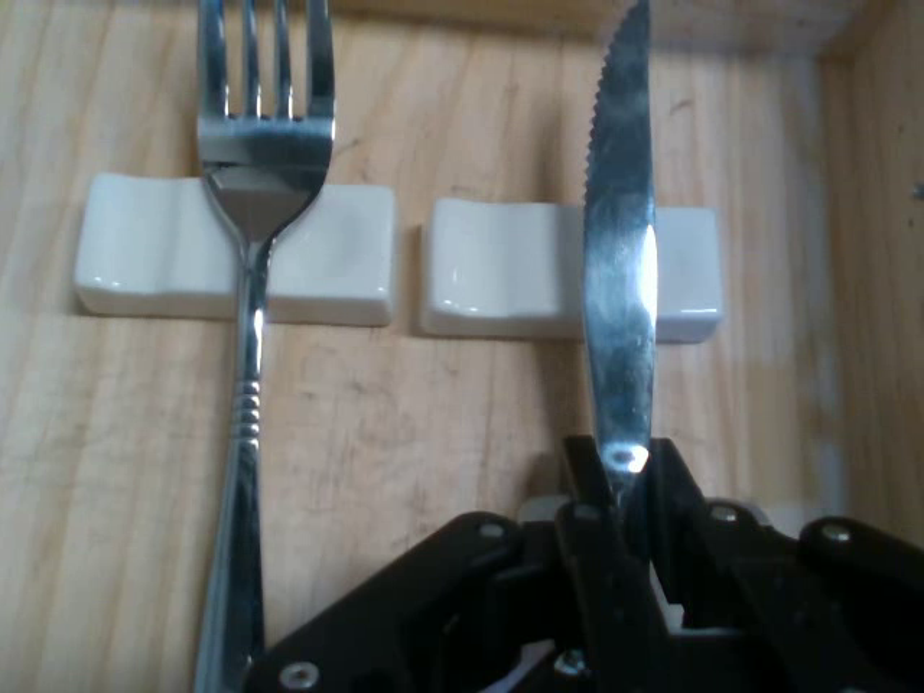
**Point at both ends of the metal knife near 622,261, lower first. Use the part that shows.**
630,506 and 615,2

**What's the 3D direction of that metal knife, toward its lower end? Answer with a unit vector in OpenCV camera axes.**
x=0.00, y=0.99, z=-0.16

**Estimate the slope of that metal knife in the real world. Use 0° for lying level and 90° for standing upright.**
10 deg

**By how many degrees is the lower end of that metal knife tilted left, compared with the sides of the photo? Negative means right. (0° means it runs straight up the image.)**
-2

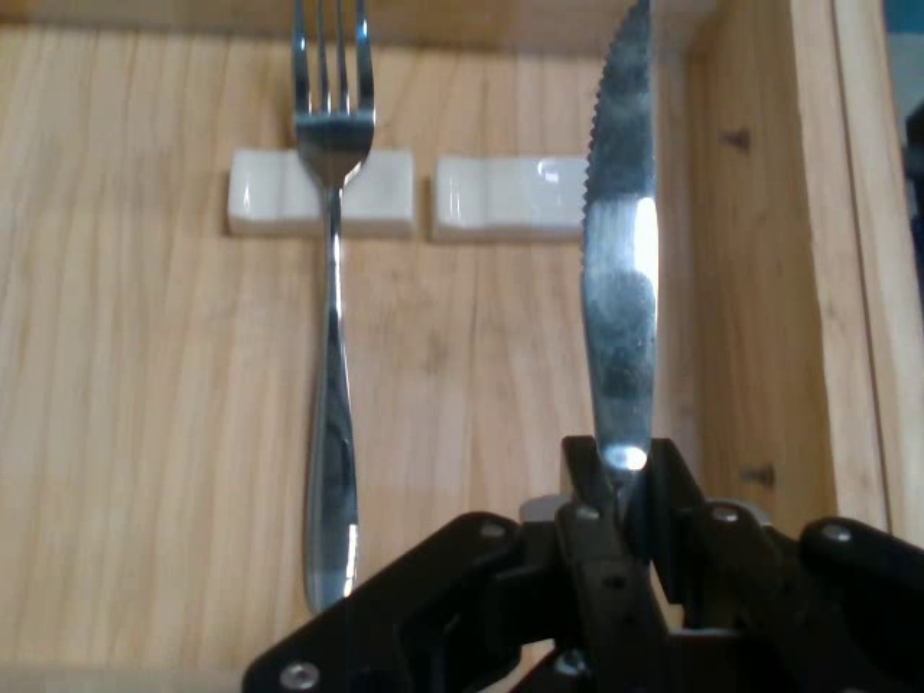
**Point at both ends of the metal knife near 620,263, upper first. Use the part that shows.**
626,1 and 615,510

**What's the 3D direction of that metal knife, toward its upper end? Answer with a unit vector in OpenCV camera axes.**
x=0.01, y=-1.00, z=-0.03

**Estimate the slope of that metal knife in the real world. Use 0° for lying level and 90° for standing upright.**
19 deg

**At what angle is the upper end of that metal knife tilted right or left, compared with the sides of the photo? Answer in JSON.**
{"direction": "right", "degrees": 1}

